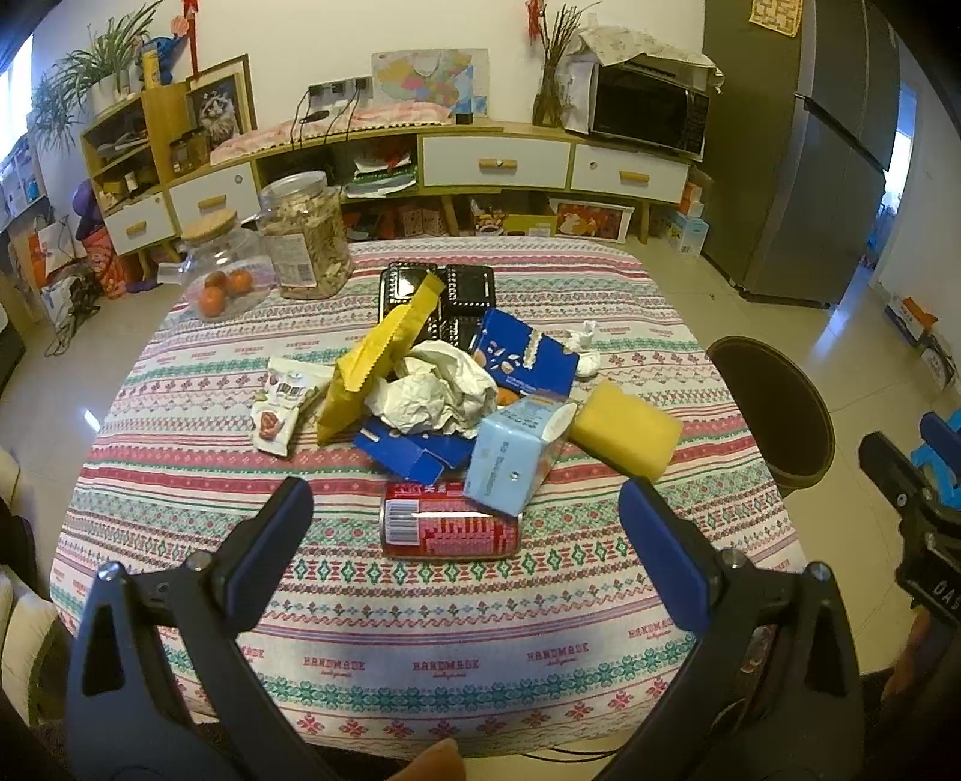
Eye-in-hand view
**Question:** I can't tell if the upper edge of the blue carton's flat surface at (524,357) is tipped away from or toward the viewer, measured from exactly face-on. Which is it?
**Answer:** Away.

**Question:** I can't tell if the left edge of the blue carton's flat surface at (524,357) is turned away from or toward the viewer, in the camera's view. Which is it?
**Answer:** Toward.

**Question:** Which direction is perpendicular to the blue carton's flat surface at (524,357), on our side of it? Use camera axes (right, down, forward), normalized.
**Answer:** (0.31, -0.20, -0.93)

